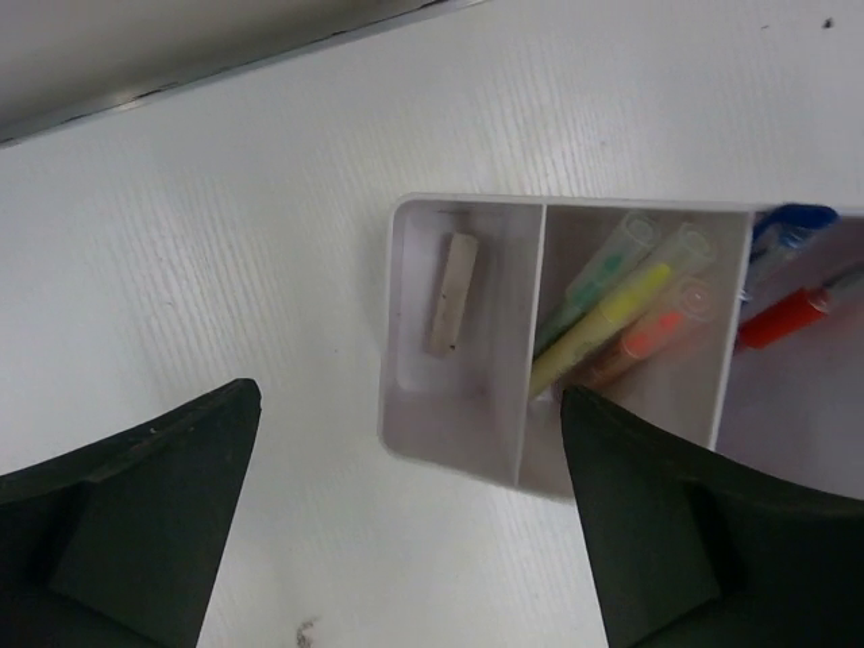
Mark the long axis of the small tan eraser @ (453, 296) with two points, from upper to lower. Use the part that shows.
(465, 234) and (440, 356)
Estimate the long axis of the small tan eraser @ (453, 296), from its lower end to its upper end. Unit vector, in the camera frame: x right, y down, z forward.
x=0.18, y=-0.93, z=-0.32
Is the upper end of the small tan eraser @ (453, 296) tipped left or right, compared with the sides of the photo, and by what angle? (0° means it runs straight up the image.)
12 degrees right
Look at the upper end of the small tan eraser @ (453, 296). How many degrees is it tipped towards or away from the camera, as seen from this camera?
16 degrees towards the camera
